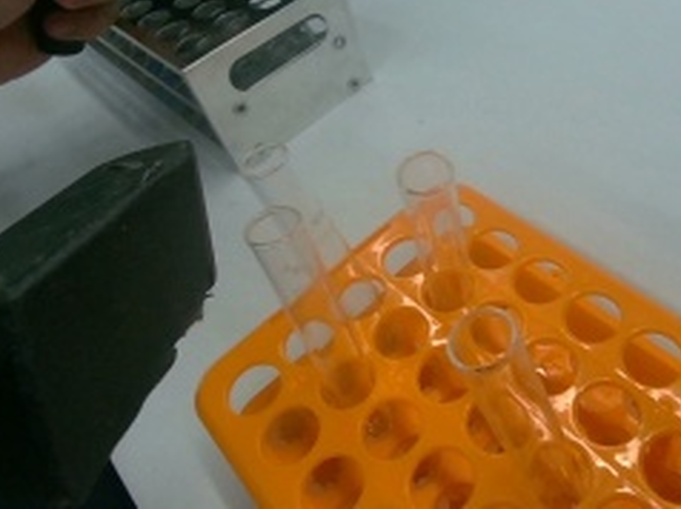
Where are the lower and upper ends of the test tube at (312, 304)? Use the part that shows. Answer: (358, 401) and (267, 208)
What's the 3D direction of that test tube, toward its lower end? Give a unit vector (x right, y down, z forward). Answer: x=0.27, y=0.68, z=0.68
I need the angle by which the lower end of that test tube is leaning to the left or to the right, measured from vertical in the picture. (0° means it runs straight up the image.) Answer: to the right by 25°
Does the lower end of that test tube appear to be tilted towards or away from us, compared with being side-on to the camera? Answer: away from us
